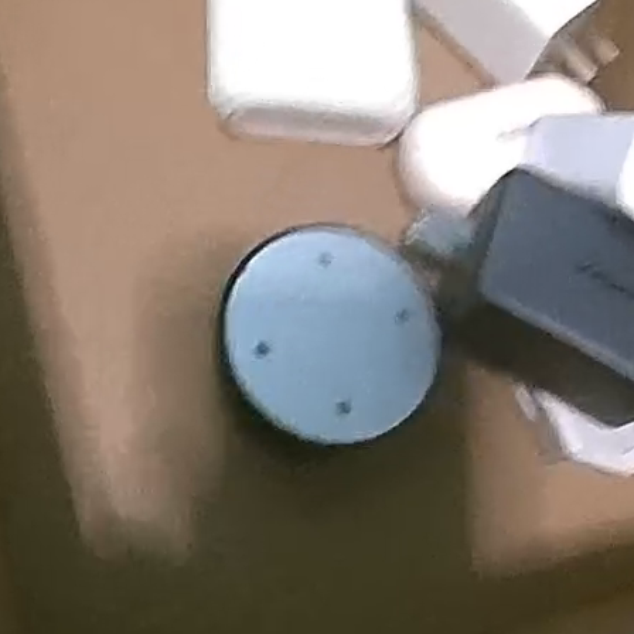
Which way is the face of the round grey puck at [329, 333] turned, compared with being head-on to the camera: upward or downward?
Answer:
Up.
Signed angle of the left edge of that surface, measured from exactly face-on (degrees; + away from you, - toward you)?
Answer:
-13
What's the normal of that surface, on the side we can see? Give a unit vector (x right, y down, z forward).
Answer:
x=0.20, y=-0.28, z=-0.94
